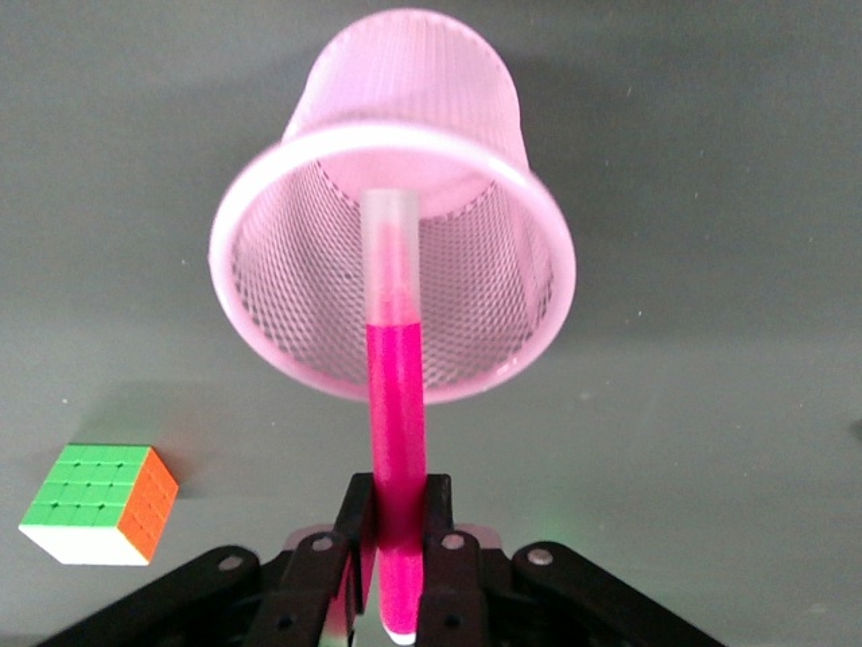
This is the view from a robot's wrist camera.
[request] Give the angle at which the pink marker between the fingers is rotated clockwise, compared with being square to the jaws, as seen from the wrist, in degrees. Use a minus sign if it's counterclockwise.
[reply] -1
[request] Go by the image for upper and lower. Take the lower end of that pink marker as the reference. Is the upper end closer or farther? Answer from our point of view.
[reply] closer
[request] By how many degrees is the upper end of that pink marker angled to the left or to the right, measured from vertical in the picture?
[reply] left by 3°
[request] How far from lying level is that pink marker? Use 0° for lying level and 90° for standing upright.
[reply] 38°
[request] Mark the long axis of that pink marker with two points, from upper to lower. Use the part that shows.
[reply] x=386, y=189 and x=407, y=644
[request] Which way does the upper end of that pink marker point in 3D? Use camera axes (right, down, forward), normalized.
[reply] [-0.03, -0.99, -0.11]
